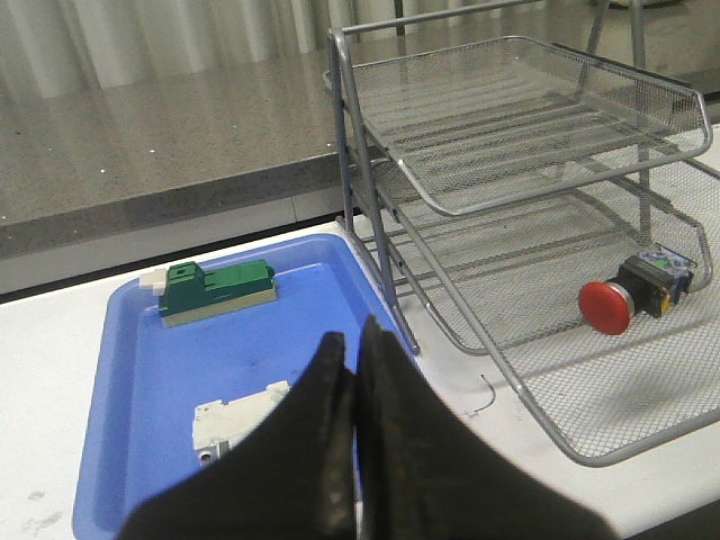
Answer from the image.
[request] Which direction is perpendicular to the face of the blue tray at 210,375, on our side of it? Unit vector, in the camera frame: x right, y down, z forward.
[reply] (-0.12, -0.83, -0.55)
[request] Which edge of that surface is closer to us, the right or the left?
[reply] Right
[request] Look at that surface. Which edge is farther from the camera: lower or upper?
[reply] Upper
